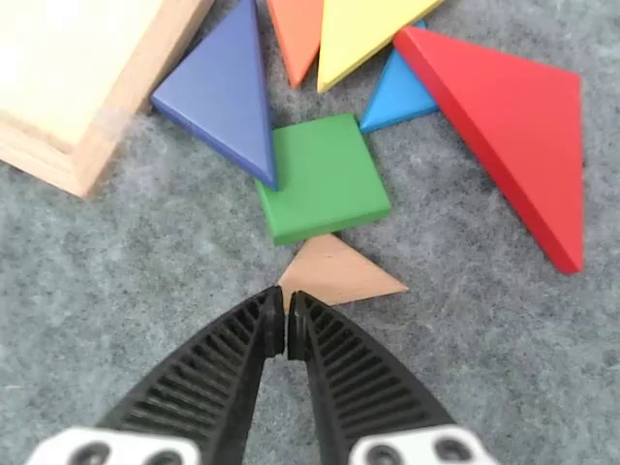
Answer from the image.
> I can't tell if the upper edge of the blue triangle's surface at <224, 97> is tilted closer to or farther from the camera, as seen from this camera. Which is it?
Farther.
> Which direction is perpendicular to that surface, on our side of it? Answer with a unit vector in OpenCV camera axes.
x=-0.07, y=-0.27, z=-0.96
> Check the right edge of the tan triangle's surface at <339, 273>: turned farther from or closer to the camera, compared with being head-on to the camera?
Farther.
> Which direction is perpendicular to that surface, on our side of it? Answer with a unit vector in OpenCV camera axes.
x=0.11, y=-0.10, z=-0.99
